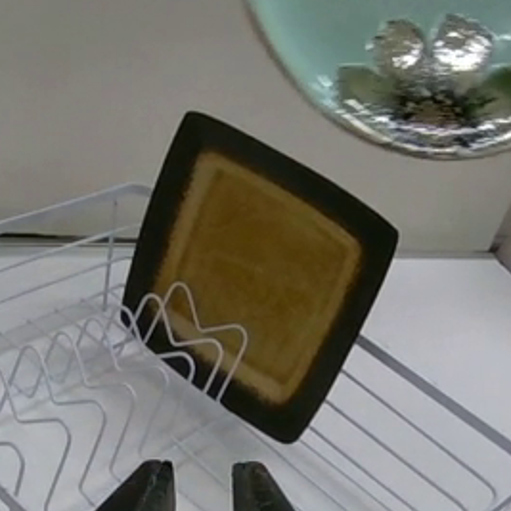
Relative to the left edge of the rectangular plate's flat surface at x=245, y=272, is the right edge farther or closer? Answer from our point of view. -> closer
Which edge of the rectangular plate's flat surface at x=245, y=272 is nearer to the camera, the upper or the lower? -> the upper edge
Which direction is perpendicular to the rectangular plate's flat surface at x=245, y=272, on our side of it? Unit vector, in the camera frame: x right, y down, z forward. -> [-0.54, 0.14, -0.83]
